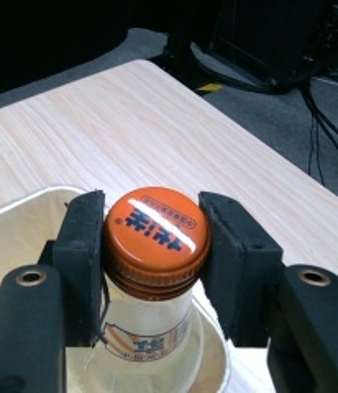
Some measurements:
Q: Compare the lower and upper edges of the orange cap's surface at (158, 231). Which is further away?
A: upper
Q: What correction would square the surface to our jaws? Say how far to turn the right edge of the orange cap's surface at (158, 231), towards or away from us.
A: turn it towards us by 3 deg
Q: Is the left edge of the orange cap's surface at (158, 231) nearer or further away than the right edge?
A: nearer
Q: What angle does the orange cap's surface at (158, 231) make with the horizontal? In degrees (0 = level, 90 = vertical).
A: 5 deg
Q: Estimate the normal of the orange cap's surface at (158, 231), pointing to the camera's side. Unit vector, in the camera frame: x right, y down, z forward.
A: x=0.15, y=-0.69, z=-0.71
